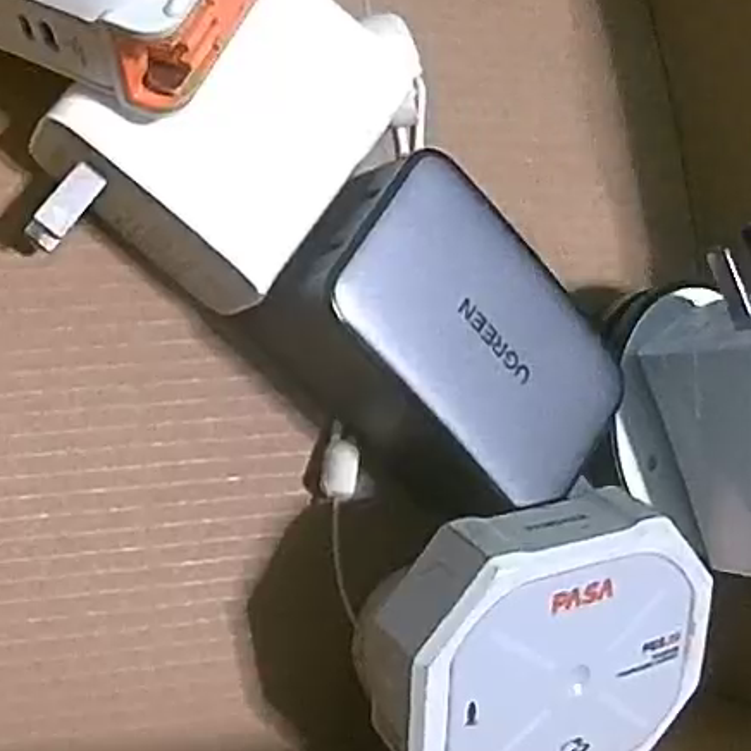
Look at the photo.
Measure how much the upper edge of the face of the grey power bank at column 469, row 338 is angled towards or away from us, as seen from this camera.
6° away from us.
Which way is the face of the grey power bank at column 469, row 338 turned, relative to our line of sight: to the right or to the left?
To the right.
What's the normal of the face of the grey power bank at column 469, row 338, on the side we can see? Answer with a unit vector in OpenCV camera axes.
[0.48, -0.06, -0.88]
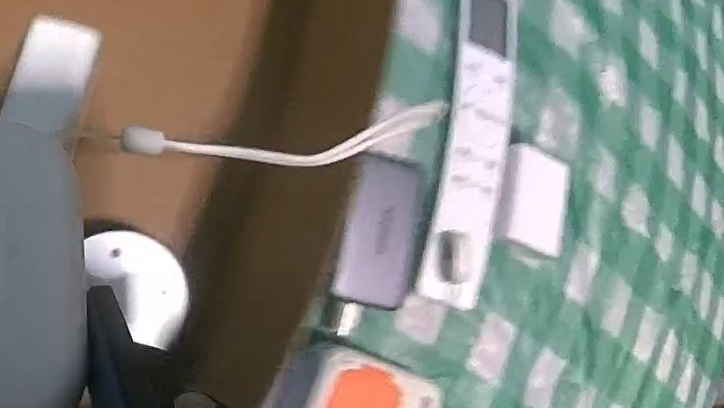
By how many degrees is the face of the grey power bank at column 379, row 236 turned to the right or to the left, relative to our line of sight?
27° to the right.
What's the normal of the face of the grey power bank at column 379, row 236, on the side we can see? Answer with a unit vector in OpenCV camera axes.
[0.43, -0.05, -0.90]
